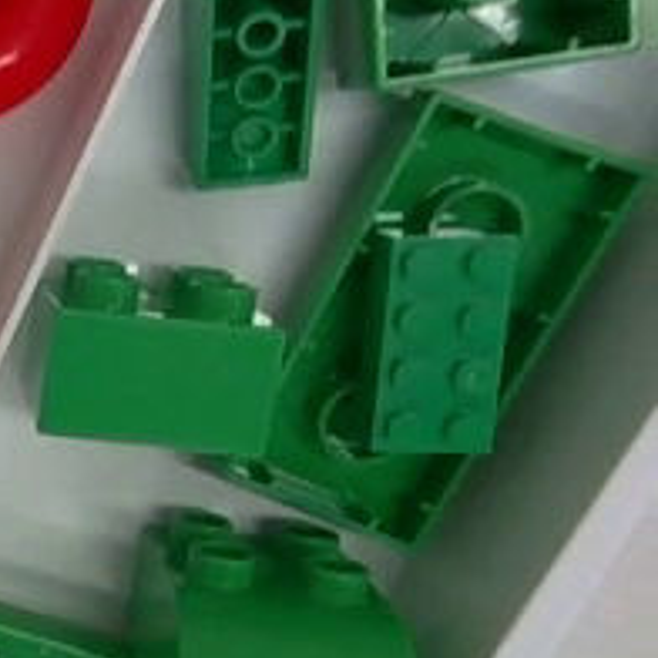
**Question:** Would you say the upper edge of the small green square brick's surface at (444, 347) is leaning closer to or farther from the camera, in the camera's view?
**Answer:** Closer.

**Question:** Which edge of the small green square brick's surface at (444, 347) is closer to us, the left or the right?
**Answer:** Left.

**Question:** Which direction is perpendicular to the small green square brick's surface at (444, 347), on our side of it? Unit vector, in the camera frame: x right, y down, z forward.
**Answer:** [0.24, 0.18, -0.95]

